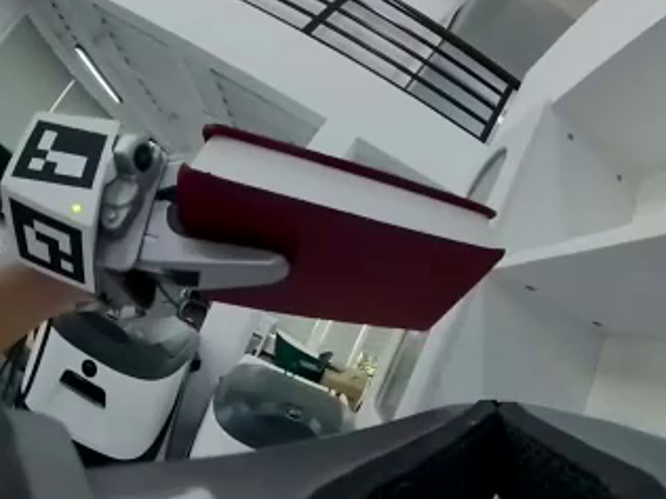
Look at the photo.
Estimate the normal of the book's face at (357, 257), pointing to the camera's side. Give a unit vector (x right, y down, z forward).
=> x=-0.13, y=0.77, z=-0.63
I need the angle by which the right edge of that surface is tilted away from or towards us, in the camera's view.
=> 8° towards
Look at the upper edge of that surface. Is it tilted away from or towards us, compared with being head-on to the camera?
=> Towards
